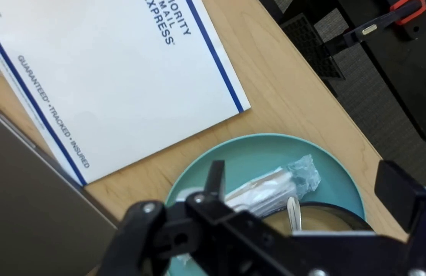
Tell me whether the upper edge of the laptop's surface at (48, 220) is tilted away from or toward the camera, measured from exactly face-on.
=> Toward the camera.
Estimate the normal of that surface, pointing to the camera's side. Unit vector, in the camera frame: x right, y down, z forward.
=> (-0.05, 0.20, -0.98)
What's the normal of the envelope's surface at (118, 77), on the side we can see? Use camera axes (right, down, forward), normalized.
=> (-0.05, 0.16, -0.99)
